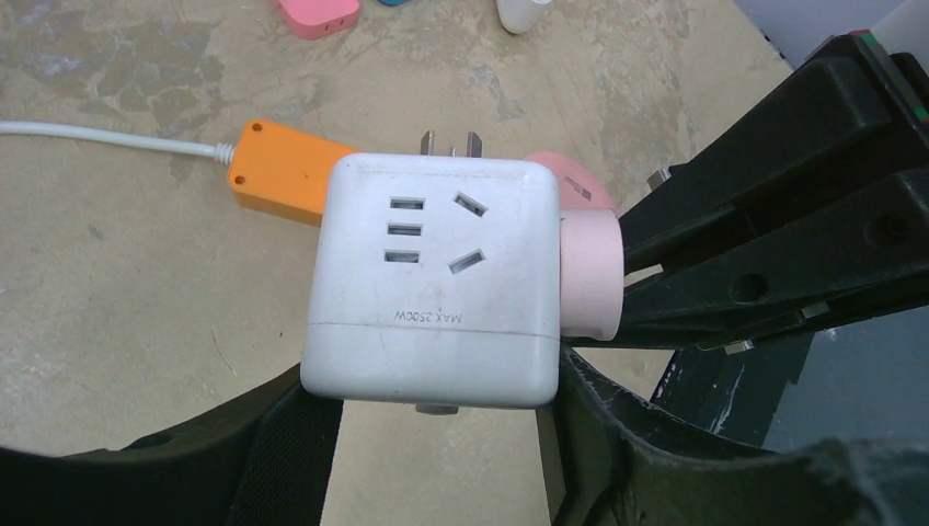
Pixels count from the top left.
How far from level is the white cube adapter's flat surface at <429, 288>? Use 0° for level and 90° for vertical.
20°
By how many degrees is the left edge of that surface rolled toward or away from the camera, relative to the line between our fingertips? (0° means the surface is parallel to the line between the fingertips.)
1° toward the camera
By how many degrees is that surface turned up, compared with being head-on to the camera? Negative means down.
15
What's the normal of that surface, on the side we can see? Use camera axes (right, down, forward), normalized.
(0.01, -0.32, -0.95)
